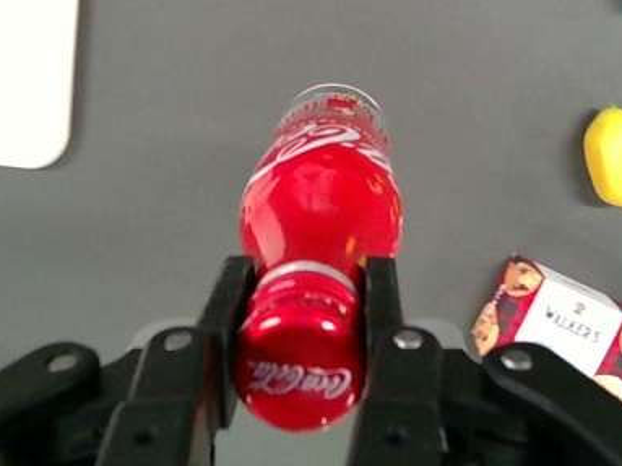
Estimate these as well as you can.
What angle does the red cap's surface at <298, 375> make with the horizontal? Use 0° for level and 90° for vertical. 3 deg
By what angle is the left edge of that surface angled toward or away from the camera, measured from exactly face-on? away from the camera by 4 deg
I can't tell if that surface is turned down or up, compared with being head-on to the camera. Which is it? down
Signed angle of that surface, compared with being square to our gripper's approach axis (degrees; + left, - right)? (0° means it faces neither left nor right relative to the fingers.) -1
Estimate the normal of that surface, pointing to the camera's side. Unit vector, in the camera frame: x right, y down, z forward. (-0.04, 0.35, -0.93)
